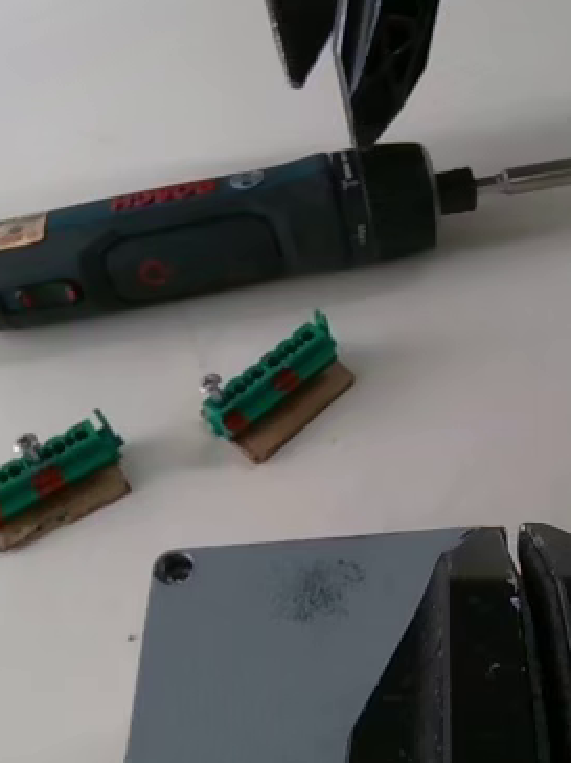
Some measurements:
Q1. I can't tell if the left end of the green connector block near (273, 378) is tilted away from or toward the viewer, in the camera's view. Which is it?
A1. toward the viewer

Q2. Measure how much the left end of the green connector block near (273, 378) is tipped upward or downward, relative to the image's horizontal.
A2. downward by 39 degrees

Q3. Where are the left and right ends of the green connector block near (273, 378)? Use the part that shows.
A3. (211, 428) and (334, 329)

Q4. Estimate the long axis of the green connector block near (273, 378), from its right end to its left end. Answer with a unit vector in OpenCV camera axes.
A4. [-0.73, 0.60, -0.32]

